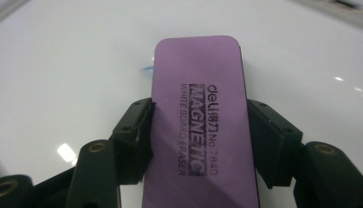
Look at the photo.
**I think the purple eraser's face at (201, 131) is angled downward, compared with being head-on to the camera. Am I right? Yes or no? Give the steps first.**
Normal (right, down, forward): (-0.11, -0.31, -0.94)
Result: no

